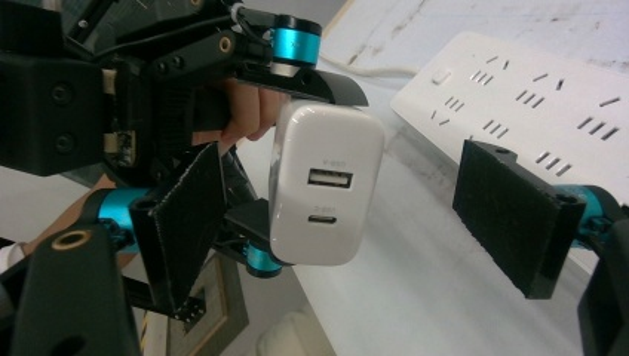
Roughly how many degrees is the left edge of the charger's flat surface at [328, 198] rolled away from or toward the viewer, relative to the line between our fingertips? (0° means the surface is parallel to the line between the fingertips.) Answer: Toward by 2 deg.
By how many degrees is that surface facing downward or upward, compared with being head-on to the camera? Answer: Down by 23 deg.
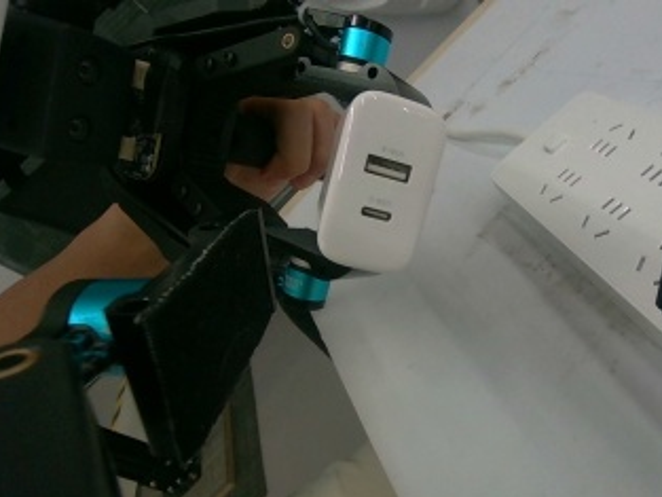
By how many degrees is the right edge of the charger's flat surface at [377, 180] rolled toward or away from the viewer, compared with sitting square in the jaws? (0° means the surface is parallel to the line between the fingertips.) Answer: Away by 7 deg.
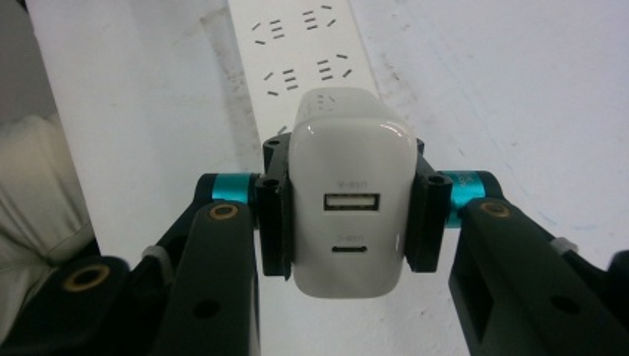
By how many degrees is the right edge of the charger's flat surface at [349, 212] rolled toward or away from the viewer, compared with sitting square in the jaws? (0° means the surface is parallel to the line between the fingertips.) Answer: Toward by 5 deg.
